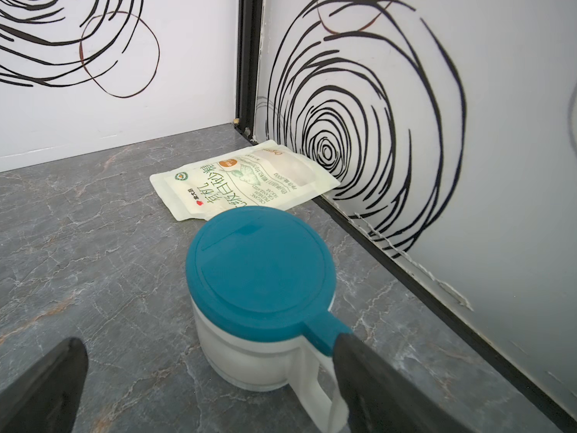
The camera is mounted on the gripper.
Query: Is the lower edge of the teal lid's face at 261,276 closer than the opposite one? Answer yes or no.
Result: yes
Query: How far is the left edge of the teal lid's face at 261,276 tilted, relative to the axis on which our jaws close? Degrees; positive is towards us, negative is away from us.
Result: -5
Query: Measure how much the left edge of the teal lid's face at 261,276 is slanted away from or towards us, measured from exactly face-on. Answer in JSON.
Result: {"direction": "towards", "degrees": 5}
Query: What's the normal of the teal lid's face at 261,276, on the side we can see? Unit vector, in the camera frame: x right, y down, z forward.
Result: (0.12, -0.71, -0.69)
